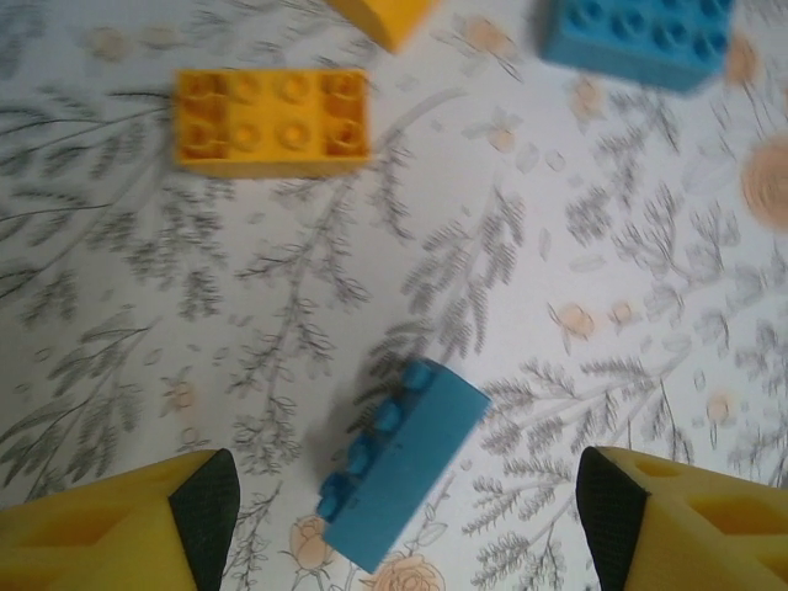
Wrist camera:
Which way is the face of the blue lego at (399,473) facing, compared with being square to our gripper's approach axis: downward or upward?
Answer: Up.
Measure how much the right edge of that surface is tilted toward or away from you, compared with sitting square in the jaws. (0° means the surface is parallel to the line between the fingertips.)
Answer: Away by 7 degrees.
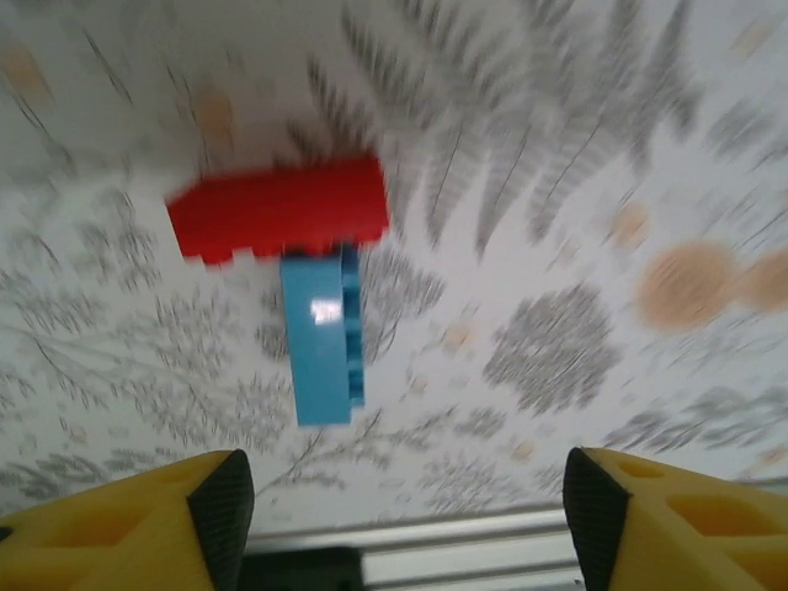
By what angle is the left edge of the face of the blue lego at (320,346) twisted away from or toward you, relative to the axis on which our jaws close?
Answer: Toward by 2 degrees.
